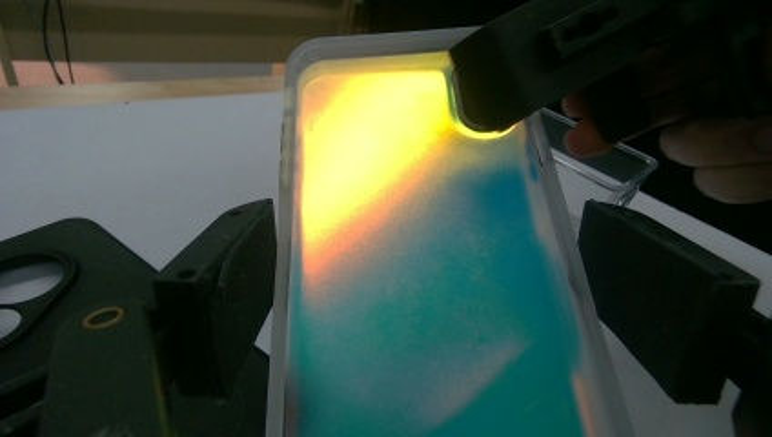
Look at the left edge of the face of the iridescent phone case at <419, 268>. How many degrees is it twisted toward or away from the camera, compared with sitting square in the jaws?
away from the camera by 3°
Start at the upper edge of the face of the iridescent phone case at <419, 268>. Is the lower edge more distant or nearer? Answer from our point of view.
nearer
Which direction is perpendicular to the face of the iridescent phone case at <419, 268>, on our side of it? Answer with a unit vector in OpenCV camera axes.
x=-0.06, y=-0.31, z=-0.95
